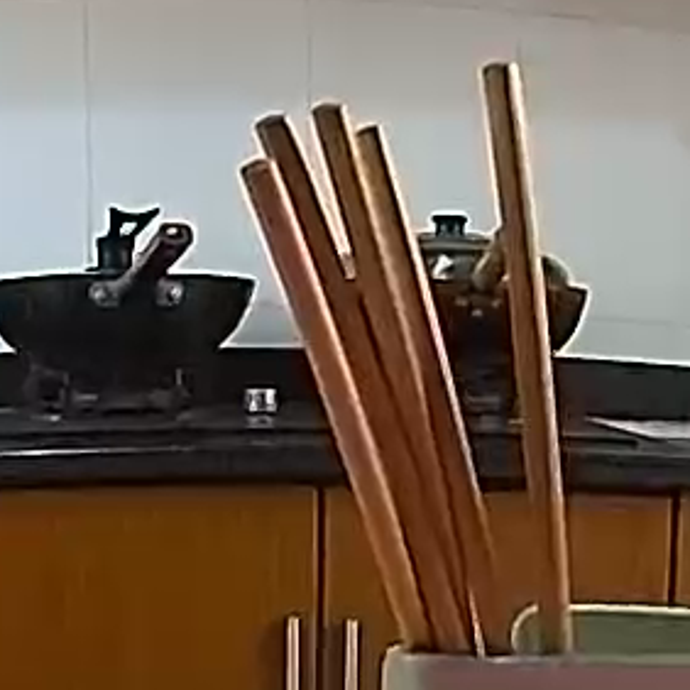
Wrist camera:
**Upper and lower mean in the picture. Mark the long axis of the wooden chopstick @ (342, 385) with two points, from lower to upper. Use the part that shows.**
(418, 649) and (259, 124)

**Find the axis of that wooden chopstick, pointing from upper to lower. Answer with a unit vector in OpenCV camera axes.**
x=0.27, y=0.95, z=0.15

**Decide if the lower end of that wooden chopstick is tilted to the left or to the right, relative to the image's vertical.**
to the right

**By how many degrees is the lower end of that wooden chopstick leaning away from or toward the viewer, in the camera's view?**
11° away from the viewer

